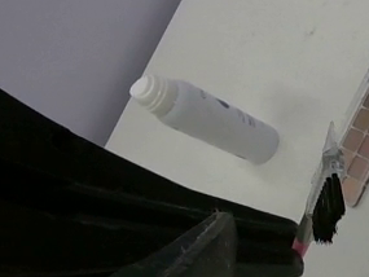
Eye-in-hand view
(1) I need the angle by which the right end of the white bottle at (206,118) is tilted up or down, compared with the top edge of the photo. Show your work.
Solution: Ends: right (275,150); left (133,83)
Result: 25 degrees down
